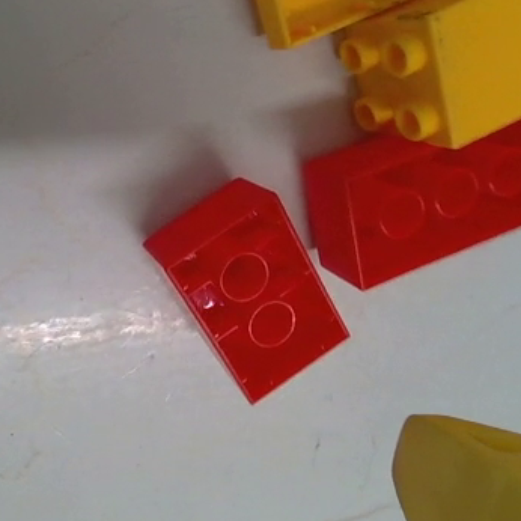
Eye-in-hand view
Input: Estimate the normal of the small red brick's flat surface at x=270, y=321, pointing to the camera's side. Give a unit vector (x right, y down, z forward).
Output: (0.45, 0.29, -0.85)
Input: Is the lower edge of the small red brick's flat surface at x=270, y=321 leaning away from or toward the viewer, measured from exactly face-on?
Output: away from the viewer
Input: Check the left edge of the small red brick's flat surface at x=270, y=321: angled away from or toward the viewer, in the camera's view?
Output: toward the viewer
